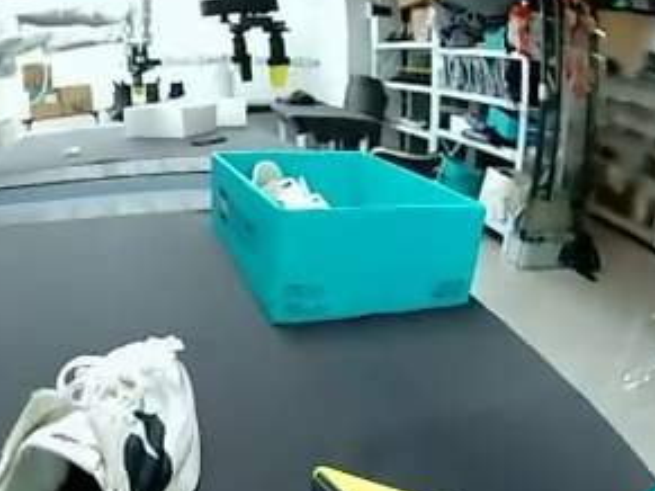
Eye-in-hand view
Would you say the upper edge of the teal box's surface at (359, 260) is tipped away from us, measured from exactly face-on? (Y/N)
N
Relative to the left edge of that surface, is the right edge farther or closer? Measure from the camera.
Farther
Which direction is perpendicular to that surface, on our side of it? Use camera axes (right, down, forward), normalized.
(0.40, 0.36, -0.84)
